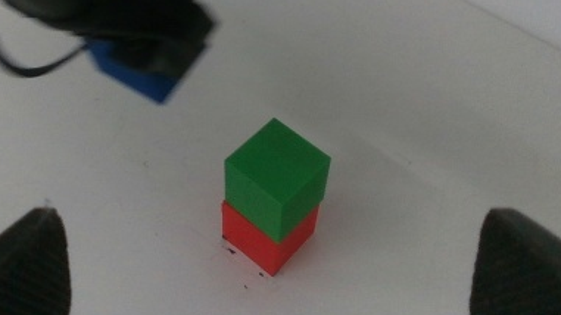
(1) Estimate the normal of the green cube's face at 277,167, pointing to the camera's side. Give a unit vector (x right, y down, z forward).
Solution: (0.09, -0.55, -0.83)
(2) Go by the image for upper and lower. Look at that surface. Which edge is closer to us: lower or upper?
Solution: lower
